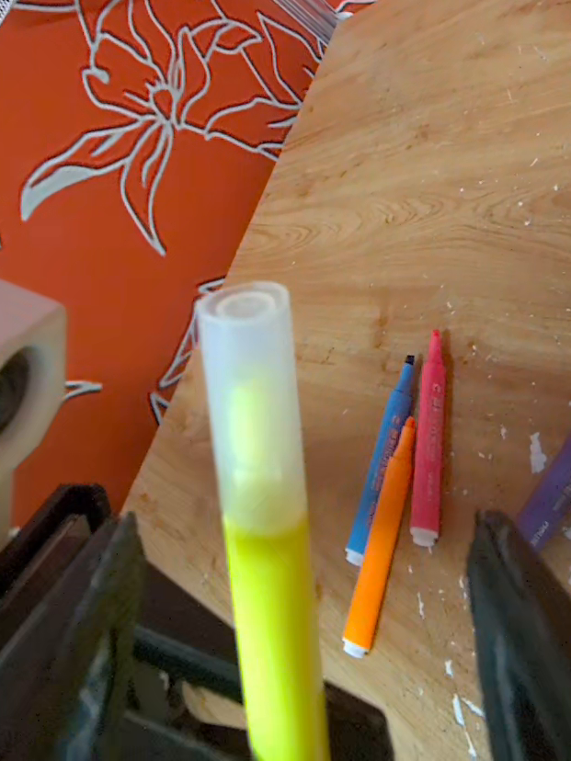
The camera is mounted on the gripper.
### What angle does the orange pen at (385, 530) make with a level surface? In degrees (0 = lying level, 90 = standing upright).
0 deg

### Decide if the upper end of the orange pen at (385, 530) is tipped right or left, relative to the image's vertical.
right

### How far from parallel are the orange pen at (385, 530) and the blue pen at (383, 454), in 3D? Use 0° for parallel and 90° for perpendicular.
4 deg

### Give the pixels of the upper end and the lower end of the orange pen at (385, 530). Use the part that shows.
(412, 419) and (353, 656)

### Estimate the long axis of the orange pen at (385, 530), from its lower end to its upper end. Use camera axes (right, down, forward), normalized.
[0.34, -0.93, 0.16]

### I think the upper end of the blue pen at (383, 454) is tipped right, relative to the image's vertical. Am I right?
yes

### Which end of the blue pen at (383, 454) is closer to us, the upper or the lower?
lower

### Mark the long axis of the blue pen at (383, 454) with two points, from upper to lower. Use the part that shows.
(414, 356) and (349, 562)

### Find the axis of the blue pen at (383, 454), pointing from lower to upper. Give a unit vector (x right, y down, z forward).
[0.39, -0.90, 0.18]

